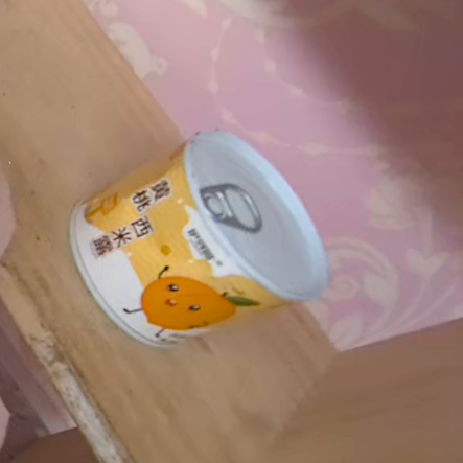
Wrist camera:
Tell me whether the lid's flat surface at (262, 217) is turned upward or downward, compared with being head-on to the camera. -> up
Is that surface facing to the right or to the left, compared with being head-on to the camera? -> right
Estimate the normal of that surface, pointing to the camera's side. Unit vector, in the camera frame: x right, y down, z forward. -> [0.78, -0.43, -0.47]
